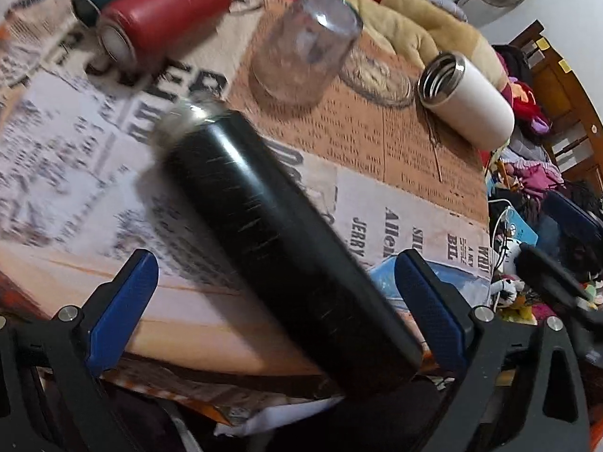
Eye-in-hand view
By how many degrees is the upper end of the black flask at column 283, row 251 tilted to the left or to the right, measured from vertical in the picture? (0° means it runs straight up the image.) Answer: to the left by 37 degrees
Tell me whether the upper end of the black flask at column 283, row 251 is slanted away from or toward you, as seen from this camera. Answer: toward me
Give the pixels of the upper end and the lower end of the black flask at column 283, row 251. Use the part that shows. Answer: column 178, row 102 and column 396, row 390
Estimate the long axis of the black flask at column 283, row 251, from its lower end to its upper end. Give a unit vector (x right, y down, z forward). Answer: x=-0.59, y=-0.80, z=-0.10
